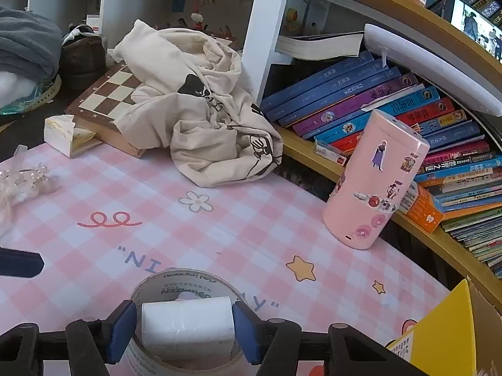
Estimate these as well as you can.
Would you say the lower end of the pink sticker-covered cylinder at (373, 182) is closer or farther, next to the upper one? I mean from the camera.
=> Farther.
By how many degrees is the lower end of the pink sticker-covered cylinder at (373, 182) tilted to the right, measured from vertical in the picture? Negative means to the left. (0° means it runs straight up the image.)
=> -29
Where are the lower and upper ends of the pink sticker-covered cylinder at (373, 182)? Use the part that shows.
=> (338, 239) and (403, 122)
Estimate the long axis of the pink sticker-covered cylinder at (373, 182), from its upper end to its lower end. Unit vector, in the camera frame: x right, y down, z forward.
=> x=-0.30, y=0.81, z=0.50
